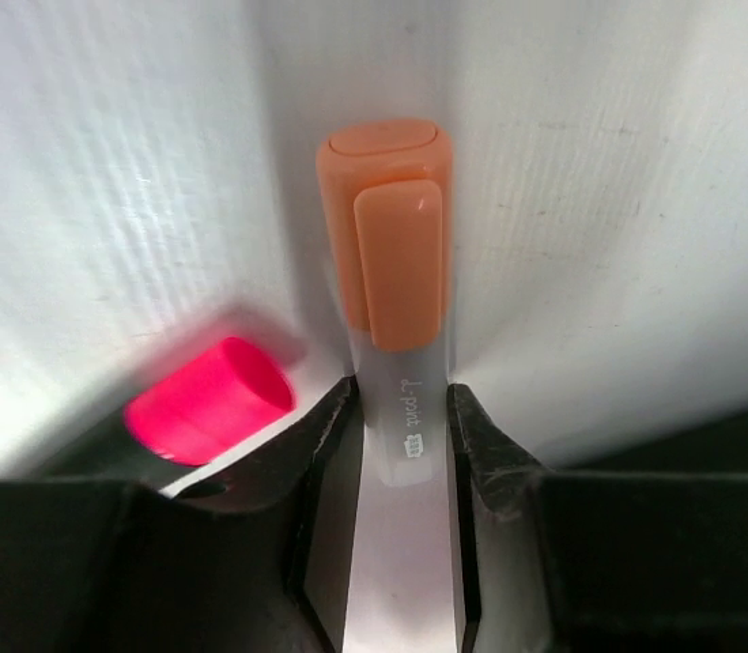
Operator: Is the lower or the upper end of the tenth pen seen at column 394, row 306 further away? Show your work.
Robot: Ends: upper column 376, row 121; lower column 411, row 484
Axis, lower to upper (right, down, forward): (-0.10, -0.69, -0.72)
Result: The lower end.
